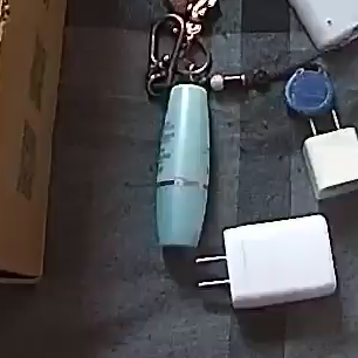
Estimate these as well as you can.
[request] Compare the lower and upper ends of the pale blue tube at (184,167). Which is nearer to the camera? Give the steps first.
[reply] Ends: upper (190,83); lower (177,250)
Axis, lower to upper (right, down, forward): (0.08, -0.97, 0.23)
Result: Lower.
